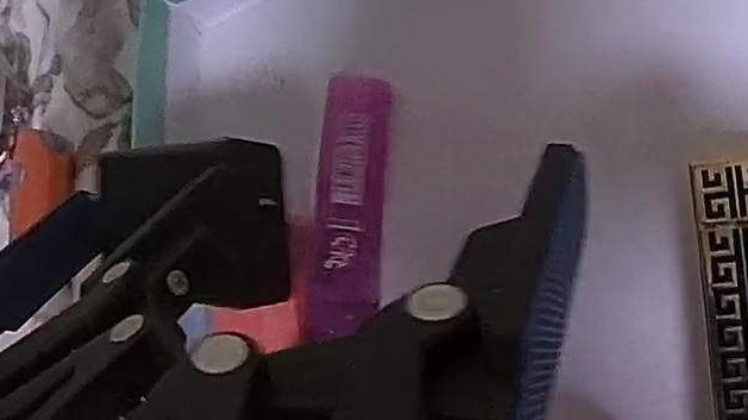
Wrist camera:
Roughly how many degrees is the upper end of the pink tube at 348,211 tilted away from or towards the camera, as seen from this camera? away by 8°
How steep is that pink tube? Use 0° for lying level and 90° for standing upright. 1°
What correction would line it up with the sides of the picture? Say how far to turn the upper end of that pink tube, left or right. turn it left by 5°
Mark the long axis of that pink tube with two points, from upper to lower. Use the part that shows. 362,75 and 341,346
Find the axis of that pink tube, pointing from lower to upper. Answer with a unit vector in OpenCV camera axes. (0.10, -0.99, 0.13)
